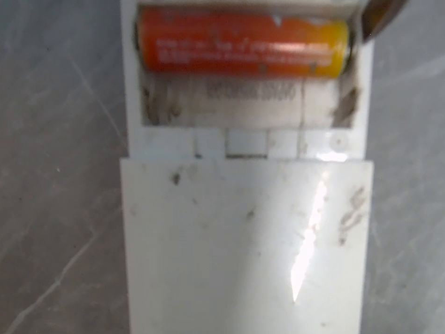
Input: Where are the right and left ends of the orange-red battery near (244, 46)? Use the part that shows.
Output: (350, 50) and (136, 41)
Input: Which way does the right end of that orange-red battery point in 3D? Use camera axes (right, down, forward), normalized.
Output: (1.00, 0.02, -0.04)
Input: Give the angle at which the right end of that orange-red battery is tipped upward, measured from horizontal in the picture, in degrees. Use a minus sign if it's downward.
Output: -2
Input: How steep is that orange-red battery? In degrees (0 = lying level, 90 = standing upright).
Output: 20 degrees.
